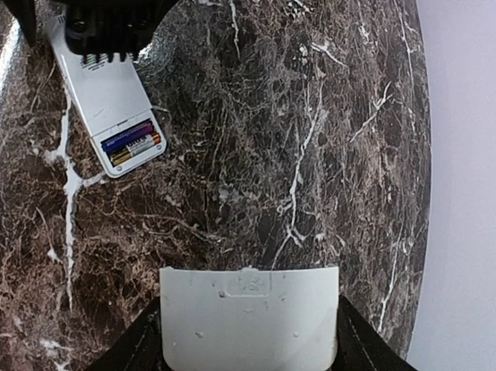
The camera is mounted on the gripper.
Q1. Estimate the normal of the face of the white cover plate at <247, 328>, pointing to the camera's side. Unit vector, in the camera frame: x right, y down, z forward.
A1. (0.00, -0.10, -0.99)

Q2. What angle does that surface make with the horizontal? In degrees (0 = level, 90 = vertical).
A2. 34°

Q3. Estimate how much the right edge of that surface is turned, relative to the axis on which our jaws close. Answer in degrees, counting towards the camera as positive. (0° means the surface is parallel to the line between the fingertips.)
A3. 0

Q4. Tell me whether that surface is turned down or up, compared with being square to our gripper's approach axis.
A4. Up

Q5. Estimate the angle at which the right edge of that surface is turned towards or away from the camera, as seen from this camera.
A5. 0°

